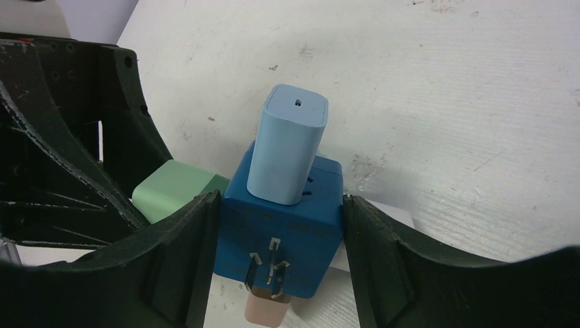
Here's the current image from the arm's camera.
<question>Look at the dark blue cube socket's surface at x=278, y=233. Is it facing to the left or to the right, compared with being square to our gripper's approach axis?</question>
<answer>To the left.</answer>
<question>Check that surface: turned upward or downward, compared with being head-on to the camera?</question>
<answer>Downward.</answer>
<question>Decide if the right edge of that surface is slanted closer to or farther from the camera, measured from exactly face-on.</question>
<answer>Closer to the camera.</answer>
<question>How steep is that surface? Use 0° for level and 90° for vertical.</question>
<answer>51°.</answer>
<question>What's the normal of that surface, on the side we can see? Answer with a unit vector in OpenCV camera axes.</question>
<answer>[-0.15, 0.47, -0.87]</answer>
